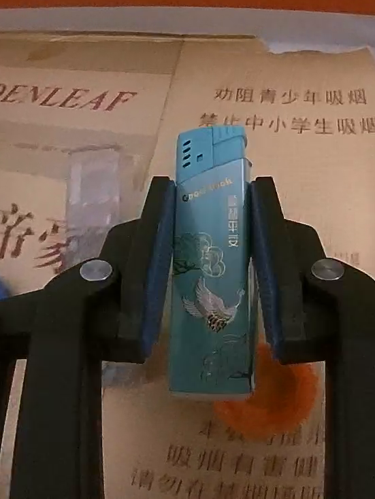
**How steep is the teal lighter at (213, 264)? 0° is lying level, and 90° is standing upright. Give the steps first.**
Ends: upper (213, 125); lower (212, 400)
Axis, lower to upper (right, down, forward): (0.03, -0.98, 0.18)
Up: (-0.12, -0.30, -0.95)
Result: 7 deg.

